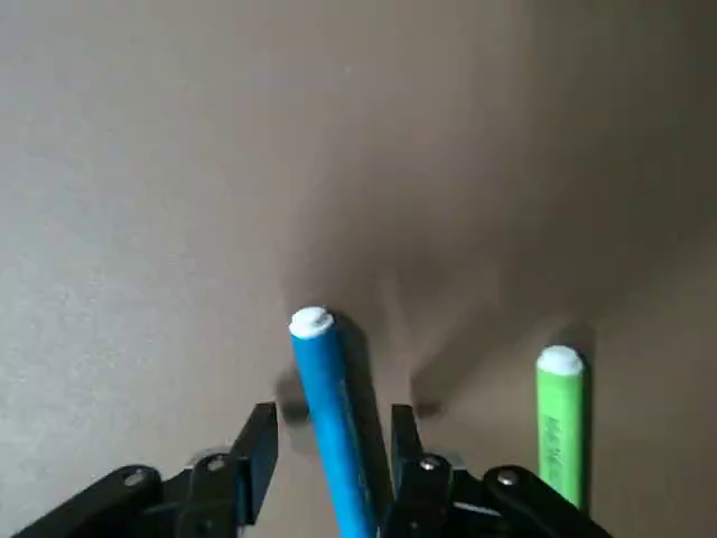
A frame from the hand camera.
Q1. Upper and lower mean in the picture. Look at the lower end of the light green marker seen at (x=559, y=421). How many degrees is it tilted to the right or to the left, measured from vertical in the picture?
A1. Right by 2°

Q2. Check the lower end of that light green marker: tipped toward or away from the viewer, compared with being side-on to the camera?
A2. Away

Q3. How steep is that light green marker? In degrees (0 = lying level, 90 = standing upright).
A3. 1°

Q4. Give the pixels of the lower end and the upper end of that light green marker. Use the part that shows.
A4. (x=562, y=504) and (x=556, y=345)

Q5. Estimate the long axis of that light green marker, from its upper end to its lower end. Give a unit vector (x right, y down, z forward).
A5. (0.17, 0.95, 0.27)

